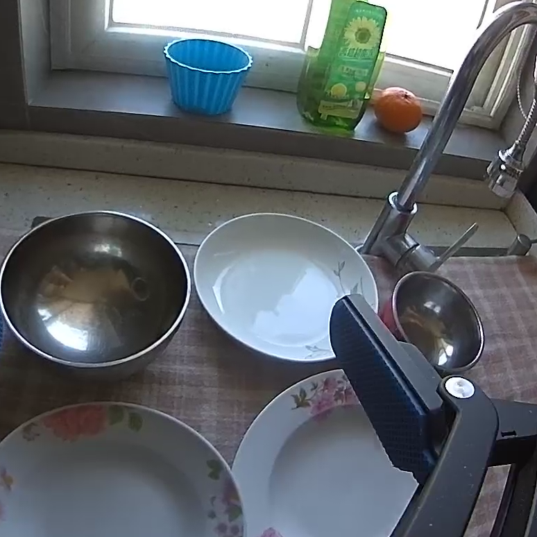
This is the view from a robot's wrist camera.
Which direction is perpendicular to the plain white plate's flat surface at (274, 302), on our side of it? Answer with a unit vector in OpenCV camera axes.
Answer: x=0.23, y=-0.66, z=-0.71
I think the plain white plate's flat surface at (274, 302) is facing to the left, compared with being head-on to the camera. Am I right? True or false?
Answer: false
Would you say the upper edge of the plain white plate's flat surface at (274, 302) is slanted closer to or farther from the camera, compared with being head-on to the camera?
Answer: farther
